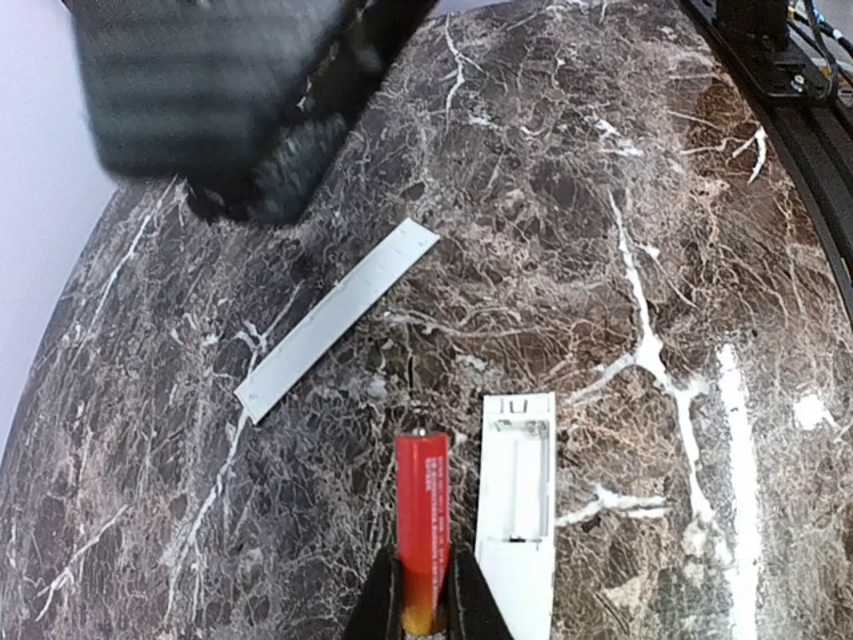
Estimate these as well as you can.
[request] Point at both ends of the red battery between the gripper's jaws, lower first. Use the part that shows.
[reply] (423, 635) and (424, 431)
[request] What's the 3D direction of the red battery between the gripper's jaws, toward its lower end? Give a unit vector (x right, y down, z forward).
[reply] x=0.00, y=0.98, z=-0.20
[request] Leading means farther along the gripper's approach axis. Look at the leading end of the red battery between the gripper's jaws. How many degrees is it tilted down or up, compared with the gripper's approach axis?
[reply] 55 deg up.
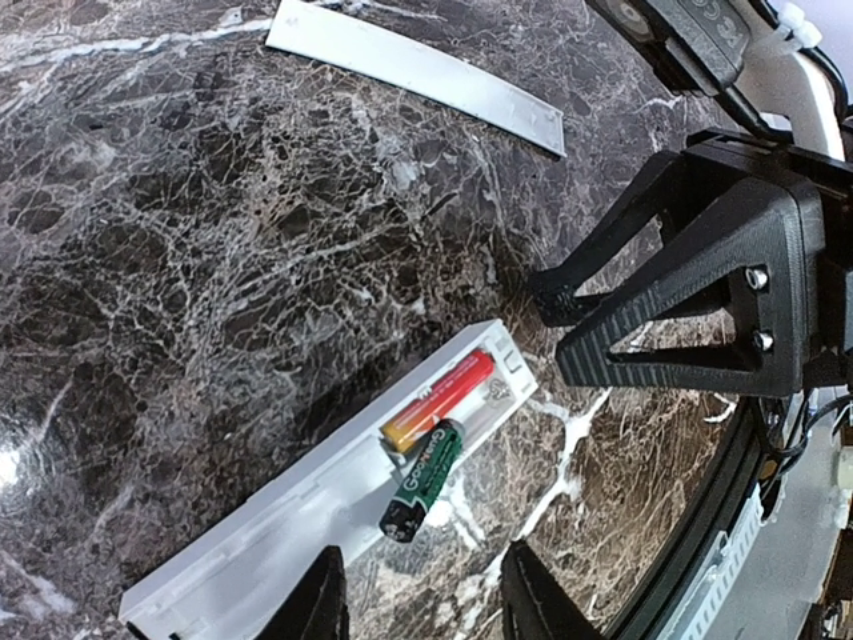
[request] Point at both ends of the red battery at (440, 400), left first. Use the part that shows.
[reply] (390, 443) and (489, 356)
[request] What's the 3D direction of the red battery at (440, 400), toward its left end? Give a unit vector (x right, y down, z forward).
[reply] x=-0.70, y=0.53, z=-0.48
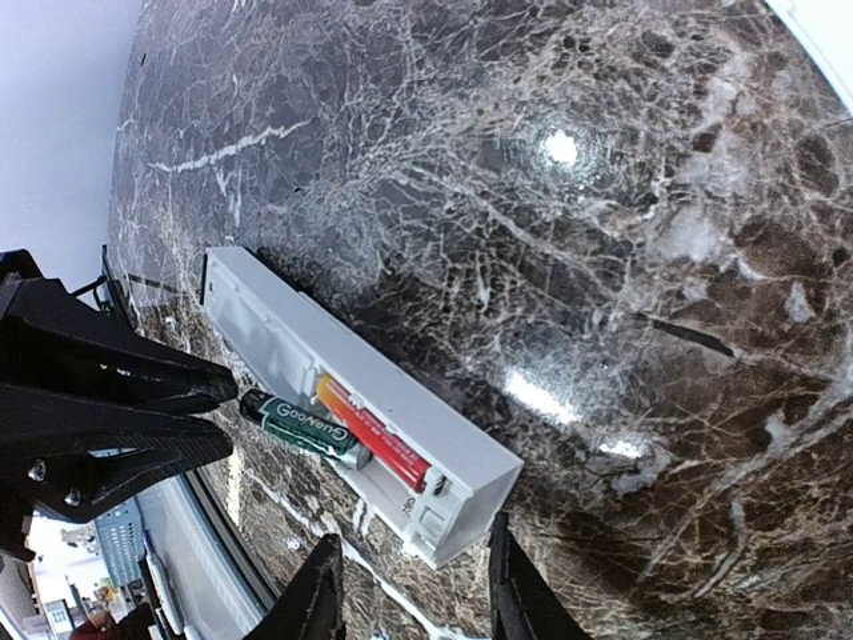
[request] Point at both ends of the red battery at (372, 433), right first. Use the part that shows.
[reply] (428, 483) and (318, 381)
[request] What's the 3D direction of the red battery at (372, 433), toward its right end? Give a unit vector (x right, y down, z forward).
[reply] x=0.69, y=0.44, z=-0.58
